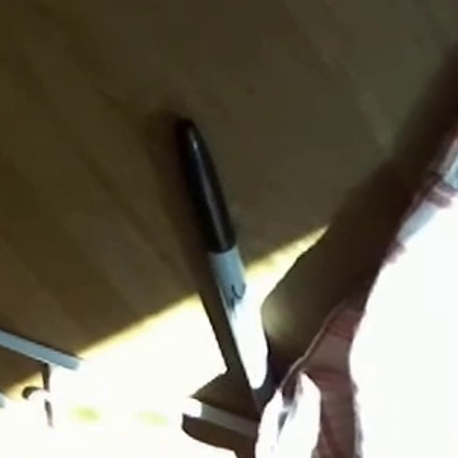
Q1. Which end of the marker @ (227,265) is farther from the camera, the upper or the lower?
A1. The lower end

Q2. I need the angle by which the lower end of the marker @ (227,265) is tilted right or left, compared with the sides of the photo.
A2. Right by 16 degrees

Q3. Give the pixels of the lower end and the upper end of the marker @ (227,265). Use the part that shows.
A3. (267,404) and (185,118)

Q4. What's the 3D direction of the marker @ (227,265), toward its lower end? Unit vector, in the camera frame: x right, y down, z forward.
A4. (0.24, 0.86, 0.45)

